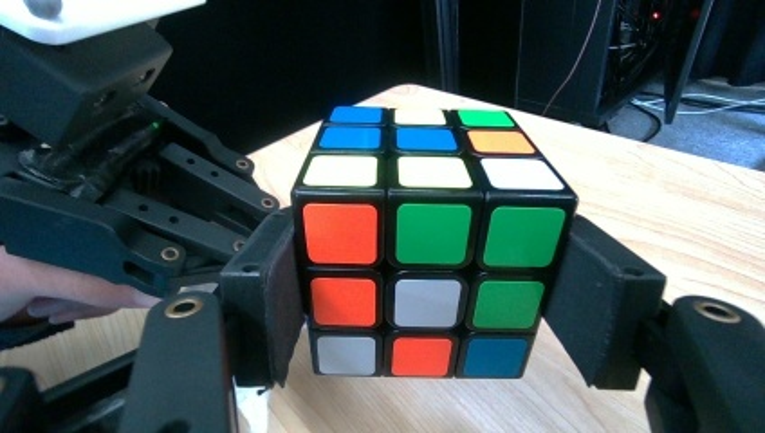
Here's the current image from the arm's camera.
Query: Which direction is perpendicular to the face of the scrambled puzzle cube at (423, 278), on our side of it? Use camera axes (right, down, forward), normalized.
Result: x=-0.01, y=0.47, z=-0.88
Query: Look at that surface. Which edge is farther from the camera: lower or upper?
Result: Lower.
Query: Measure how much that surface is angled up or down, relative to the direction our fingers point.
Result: 11 degrees down.
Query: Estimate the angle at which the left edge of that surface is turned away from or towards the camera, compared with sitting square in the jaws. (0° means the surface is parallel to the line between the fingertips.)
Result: 1 degree away.
